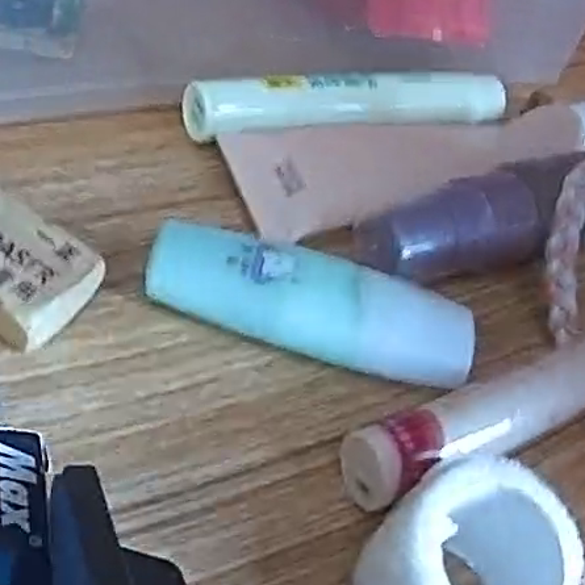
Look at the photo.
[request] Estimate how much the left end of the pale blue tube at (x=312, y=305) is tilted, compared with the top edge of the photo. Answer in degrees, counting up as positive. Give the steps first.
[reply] Ends: left (x=149, y=254); right (x=473, y=359)
Result: 18
